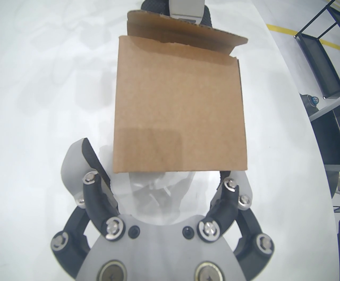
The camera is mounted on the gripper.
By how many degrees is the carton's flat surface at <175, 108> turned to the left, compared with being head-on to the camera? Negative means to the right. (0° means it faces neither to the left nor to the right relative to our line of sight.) -15
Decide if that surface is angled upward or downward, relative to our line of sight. upward
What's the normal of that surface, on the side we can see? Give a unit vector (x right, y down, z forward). [0.20, -0.16, -0.97]
